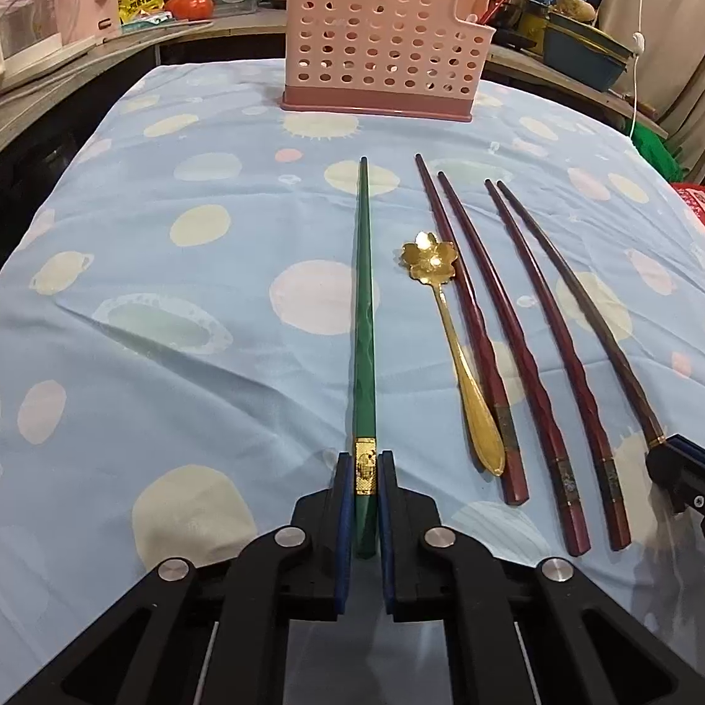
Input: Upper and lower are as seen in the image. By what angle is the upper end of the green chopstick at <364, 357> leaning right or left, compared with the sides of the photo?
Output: 1° left
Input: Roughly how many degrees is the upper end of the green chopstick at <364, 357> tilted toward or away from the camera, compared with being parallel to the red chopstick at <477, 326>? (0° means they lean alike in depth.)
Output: 2° away
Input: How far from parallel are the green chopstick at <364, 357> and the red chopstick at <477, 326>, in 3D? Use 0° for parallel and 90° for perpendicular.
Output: 5°
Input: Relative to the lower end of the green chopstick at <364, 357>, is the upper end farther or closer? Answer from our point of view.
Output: farther
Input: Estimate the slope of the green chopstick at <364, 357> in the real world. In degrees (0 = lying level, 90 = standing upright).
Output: 1°
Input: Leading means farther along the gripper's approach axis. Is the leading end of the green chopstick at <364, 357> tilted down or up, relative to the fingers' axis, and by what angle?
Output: 42° up
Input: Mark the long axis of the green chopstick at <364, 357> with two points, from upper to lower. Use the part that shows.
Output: <362, 157> and <366, 557>
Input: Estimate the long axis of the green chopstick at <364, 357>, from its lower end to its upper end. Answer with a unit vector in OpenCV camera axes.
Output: [0.01, -0.82, 0.57]
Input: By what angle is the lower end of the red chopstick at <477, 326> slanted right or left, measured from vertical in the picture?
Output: 17° right
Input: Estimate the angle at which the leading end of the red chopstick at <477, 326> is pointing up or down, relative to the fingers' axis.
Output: 43° up
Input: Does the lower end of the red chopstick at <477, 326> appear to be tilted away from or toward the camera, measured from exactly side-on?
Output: toward
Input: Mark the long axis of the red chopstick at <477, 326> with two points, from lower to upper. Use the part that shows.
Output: <521, 504> and <415, 154>
